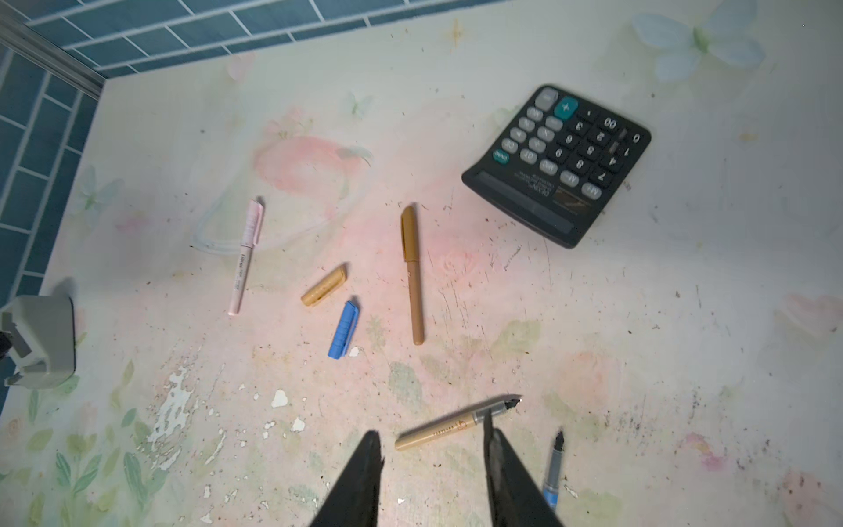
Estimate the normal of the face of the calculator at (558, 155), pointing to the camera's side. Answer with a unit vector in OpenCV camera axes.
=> x=-0.21, y=-0.33, z=-0.92
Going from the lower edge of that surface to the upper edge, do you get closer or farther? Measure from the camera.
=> farther
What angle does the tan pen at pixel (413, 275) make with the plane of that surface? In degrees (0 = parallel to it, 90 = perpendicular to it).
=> 5 deg
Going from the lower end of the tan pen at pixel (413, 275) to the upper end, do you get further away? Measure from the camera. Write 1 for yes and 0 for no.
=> 1
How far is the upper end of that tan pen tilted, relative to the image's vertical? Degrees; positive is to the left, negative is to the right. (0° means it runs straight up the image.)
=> 5
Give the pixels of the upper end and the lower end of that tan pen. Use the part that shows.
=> (406, 205) and (419, 344)
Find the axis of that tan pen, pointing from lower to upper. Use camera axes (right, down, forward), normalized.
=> x=-0.10, y=-0.96, z=0.27
